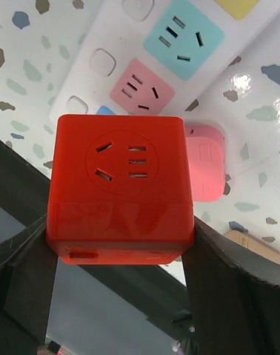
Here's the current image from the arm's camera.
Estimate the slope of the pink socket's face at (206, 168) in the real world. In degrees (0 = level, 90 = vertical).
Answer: 1 degree
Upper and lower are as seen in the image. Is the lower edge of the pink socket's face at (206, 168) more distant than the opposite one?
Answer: Yes
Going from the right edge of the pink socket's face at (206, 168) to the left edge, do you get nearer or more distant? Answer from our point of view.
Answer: More distant
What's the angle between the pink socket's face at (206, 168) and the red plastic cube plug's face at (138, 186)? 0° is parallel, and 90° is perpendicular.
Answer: 69 degrees
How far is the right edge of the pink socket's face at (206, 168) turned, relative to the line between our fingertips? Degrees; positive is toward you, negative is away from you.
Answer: 20
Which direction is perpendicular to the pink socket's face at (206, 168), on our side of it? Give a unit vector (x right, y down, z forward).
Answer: (-0.30, 0.61, -0.73)
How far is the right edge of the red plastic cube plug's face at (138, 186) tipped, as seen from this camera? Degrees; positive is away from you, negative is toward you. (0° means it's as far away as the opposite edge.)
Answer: 6
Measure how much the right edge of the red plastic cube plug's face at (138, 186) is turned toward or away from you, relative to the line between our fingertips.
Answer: Away from me by 3 degrees
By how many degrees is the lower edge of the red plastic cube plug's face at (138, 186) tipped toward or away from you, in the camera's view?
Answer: Toward me by 24 degrees
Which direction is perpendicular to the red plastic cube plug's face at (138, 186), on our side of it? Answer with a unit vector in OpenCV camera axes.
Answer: (0.10, -0.44, -0.89)
